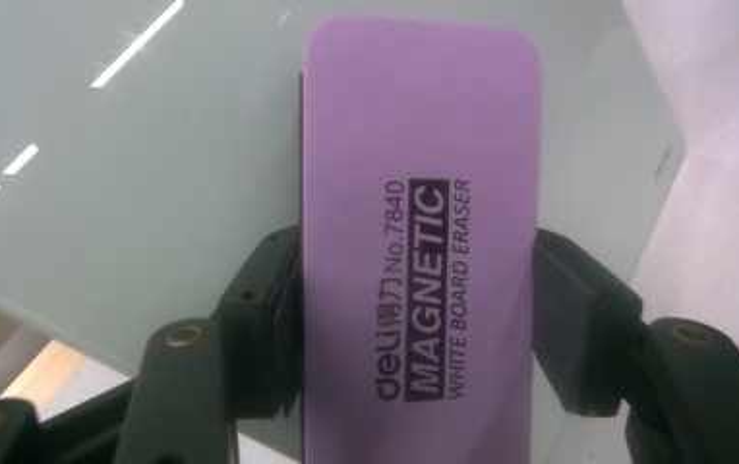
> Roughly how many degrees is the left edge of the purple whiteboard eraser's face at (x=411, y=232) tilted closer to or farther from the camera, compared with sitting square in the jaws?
8° closer to the camera.
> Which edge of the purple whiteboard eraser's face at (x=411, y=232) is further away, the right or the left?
The right edge.
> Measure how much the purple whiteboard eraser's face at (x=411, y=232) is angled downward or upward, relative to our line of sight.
1° downward.
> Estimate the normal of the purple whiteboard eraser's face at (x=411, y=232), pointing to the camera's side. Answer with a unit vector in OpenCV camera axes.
x=0.14, y=0.01, z=-0.99
